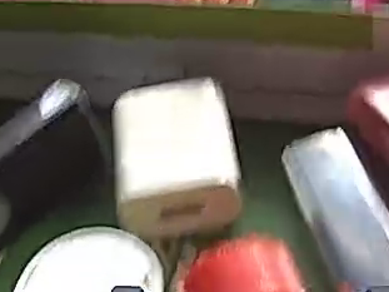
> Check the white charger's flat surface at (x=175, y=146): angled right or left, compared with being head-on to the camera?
left
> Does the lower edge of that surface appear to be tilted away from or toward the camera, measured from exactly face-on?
toward the camera
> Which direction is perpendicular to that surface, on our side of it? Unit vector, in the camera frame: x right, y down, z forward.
(-0.14, -0.66, -0.74)
